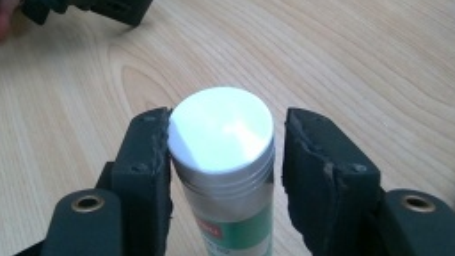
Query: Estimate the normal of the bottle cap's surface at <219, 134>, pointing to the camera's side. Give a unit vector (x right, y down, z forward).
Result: [-0.06, -0.60, -0.80]
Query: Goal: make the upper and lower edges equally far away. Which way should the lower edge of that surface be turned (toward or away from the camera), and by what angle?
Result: turn it 36° away from the camera
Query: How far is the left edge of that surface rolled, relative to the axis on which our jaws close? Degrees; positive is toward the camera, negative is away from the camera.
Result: -8
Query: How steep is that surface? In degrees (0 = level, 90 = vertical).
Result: 2°
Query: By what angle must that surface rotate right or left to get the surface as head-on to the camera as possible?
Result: turn it 6° right
